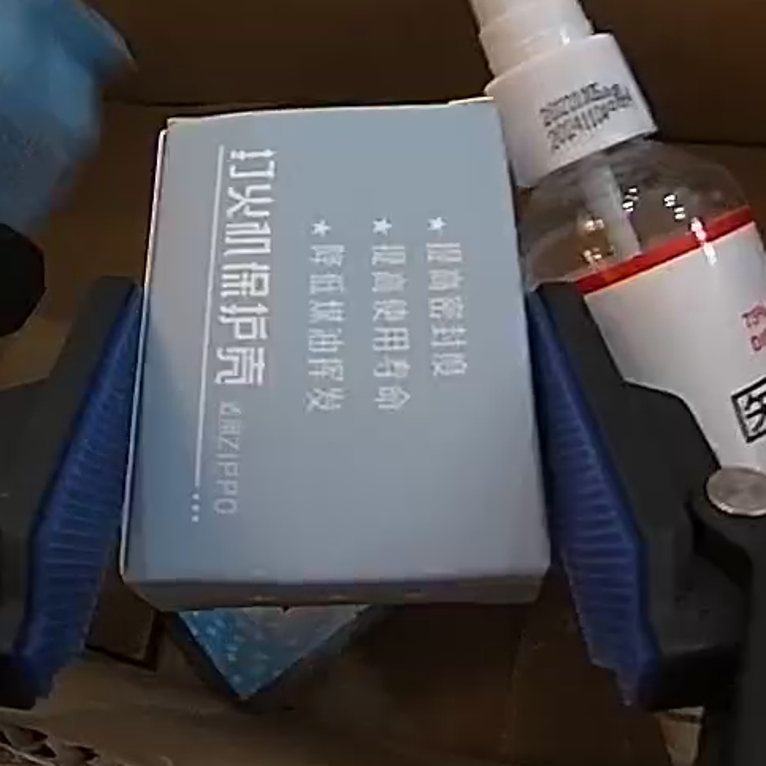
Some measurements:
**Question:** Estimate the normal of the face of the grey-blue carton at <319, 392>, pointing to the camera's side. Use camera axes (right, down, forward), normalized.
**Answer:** x=-0.06, y=-0.33, z=-0.94

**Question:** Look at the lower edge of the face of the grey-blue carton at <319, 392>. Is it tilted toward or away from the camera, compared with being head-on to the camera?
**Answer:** Toward.

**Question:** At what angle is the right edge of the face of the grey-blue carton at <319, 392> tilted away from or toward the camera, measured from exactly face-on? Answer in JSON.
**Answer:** {"direction": "toward", "degrees": 7}

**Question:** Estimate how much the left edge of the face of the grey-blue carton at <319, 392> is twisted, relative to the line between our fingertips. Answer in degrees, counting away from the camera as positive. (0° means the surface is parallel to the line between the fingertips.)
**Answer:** 6

